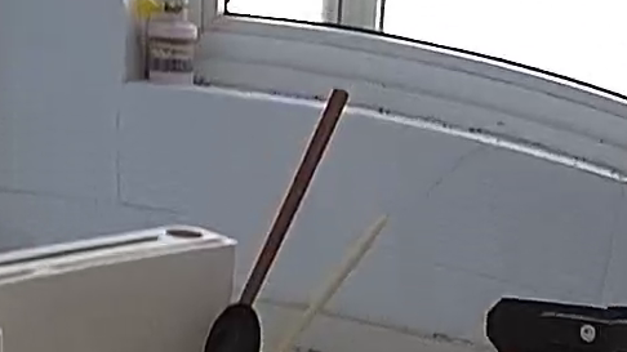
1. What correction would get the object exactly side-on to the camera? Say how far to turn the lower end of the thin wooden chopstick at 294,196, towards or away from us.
turn it 10° away from us
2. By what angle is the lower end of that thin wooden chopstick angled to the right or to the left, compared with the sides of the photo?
25° left
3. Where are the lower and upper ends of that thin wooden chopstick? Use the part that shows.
244,302 and 342,89
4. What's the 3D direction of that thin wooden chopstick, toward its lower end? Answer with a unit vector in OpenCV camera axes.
x=-0.42, y=0.88, z=-0.21
